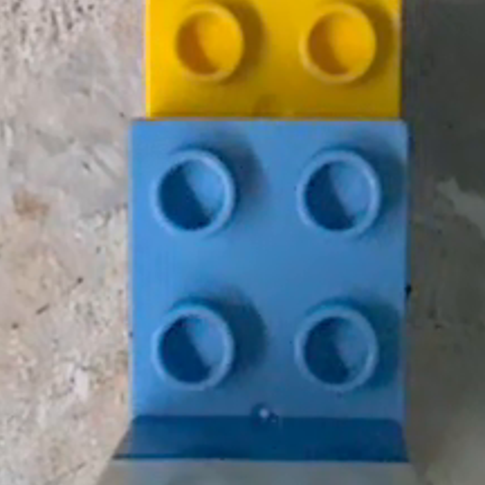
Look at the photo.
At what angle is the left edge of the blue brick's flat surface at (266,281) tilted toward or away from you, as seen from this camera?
8 deg away

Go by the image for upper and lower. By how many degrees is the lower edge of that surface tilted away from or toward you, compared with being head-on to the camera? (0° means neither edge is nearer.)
4 deg away

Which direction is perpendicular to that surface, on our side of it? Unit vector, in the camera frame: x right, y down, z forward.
(-0.15, 0.04, -0.99)

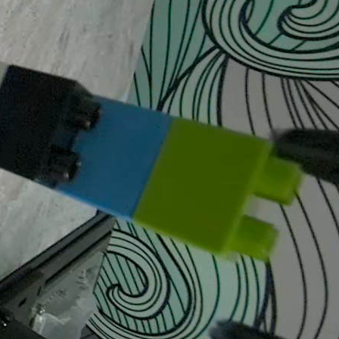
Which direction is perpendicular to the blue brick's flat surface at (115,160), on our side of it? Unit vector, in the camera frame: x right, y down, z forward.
(0.11, -0.13, -0.99)

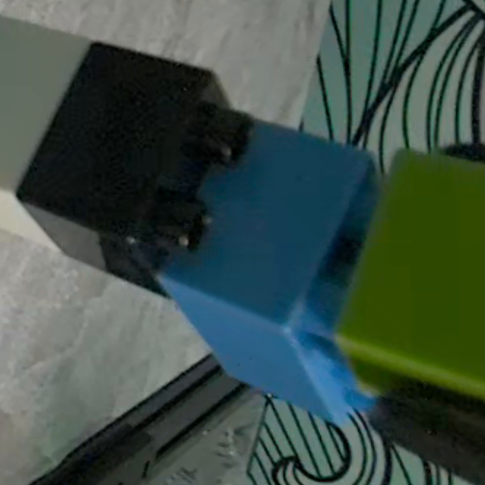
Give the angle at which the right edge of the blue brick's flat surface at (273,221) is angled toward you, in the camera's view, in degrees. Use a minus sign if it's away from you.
-4

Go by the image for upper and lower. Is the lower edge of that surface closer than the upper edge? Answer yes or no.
yes

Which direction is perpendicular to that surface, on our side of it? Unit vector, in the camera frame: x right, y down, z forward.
(0.04, -0.27, -0.96)

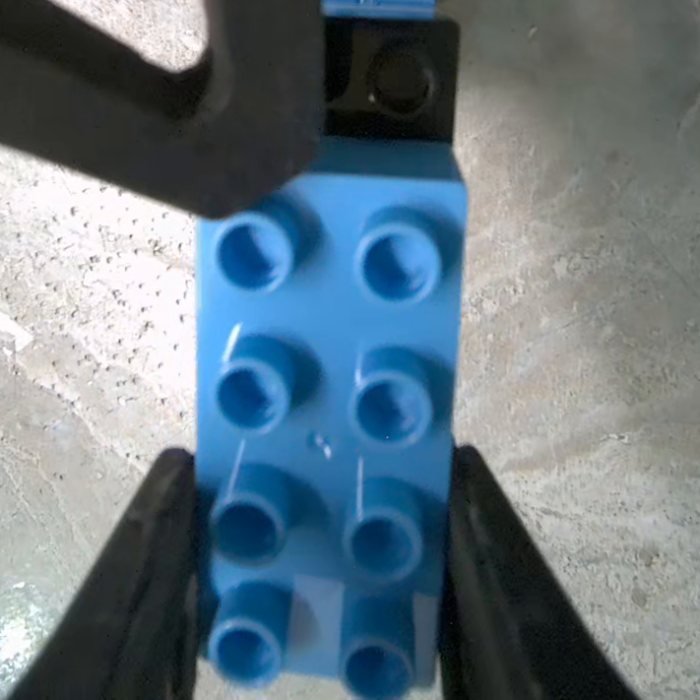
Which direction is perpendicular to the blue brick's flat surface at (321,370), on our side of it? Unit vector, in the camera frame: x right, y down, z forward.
(0.02, 0.41, -0.91)

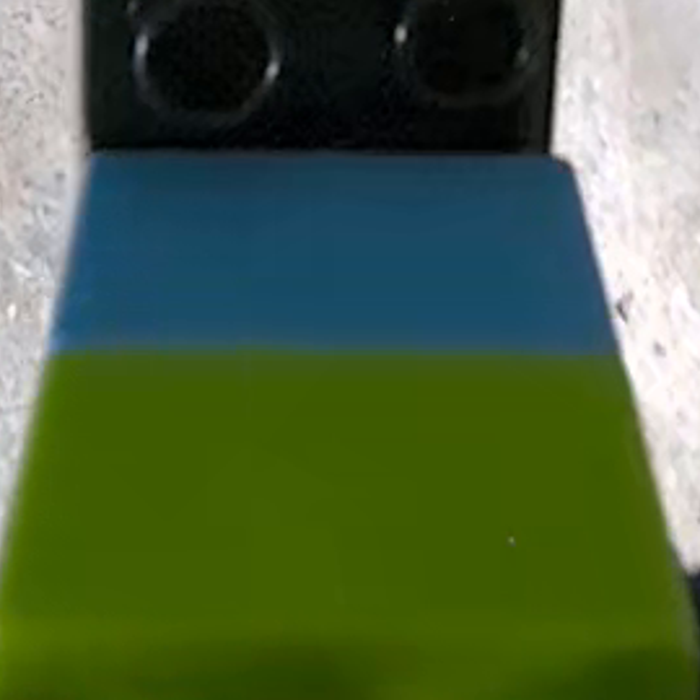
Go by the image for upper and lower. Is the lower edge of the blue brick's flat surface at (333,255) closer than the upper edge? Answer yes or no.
yes

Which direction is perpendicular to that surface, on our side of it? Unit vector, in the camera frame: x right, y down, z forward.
(0.01, -0.81, -0.59)

